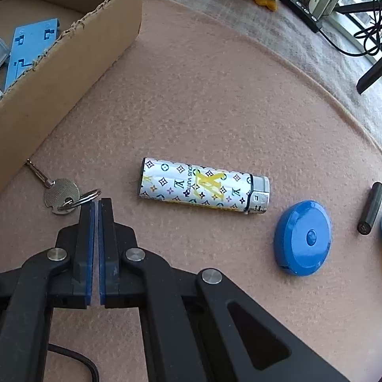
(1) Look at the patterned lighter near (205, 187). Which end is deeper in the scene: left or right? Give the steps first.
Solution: Ends: right (269, 197); left (140, 176)
Axis, left to right (right, down, forward): (0.95, 0.17, 0.26)
Result: right
